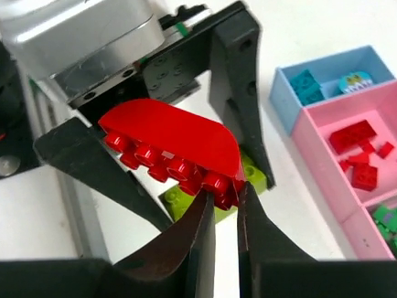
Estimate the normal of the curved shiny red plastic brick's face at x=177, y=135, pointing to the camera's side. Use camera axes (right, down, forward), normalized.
[-0.09, -0.61, -0.79]

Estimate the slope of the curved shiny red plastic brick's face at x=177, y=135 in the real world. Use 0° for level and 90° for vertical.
10°

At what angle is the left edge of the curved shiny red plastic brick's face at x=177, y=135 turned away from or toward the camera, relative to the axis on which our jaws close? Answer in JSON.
{"direction": "toward", "degrees": 1}

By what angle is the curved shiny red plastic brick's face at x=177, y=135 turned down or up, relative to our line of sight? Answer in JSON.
{"direction": "up", "degrees": 40}

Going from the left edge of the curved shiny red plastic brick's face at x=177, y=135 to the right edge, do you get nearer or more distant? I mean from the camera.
Nearer

